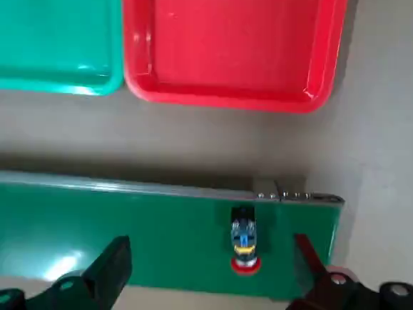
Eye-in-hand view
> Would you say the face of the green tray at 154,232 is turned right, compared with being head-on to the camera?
no
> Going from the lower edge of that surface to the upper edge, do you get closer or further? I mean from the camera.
closer
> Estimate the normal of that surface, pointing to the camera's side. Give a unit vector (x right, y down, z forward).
[-0.11, 0.32, -0.94]
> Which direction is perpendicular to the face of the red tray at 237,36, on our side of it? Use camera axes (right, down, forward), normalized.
[-0.13, 0.32, -0.94]
